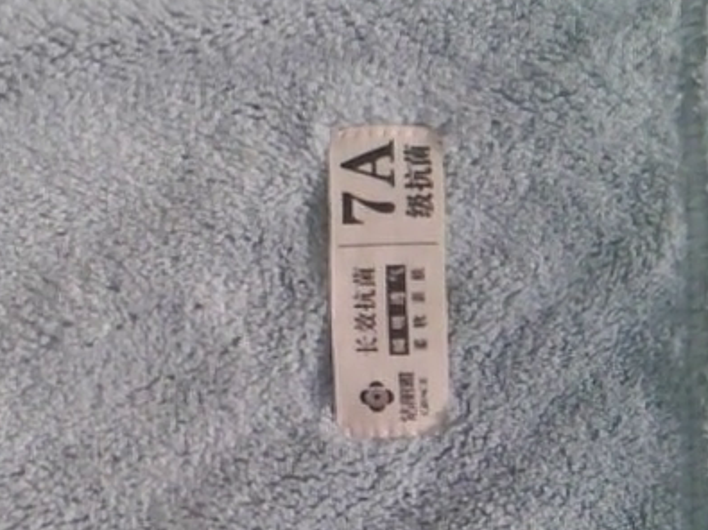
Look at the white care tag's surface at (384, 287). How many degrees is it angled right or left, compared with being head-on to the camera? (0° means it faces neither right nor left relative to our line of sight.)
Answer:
10 degrees right.
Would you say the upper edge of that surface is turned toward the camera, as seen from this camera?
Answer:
No.
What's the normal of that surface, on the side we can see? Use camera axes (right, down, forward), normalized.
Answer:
[0.13, -0.17, -0.98]
